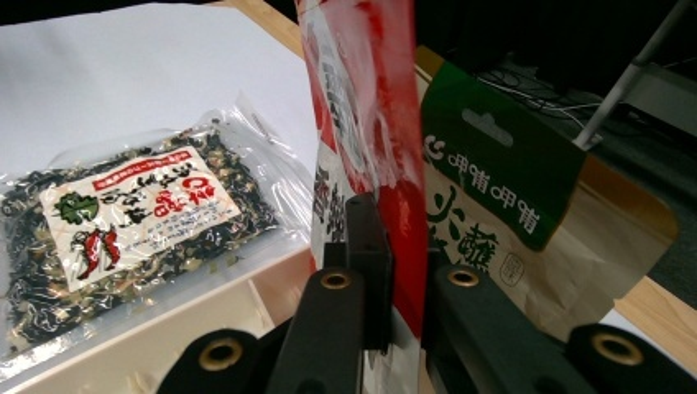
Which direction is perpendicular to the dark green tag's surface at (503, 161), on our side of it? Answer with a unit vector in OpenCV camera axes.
x=-0.87, y=0.30, z=-0.39
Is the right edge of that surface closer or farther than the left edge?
Closer.
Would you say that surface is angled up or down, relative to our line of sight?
Down.
